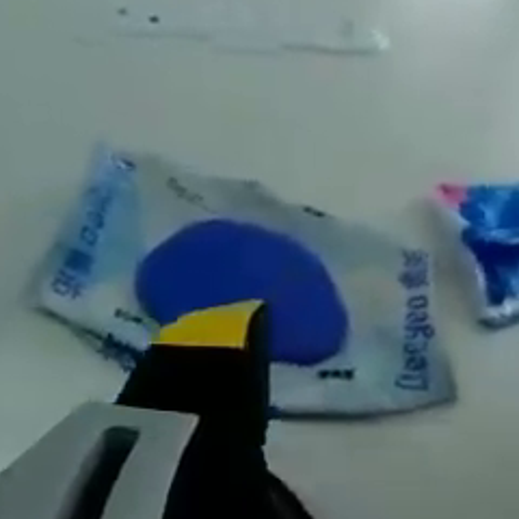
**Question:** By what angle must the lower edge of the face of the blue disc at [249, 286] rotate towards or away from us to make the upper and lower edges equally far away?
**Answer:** Turn it away from us by 25°

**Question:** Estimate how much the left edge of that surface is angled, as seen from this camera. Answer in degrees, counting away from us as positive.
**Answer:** -7

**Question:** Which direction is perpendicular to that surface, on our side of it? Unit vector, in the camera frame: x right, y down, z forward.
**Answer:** x=0.14, y=-0.47, z=-0.87

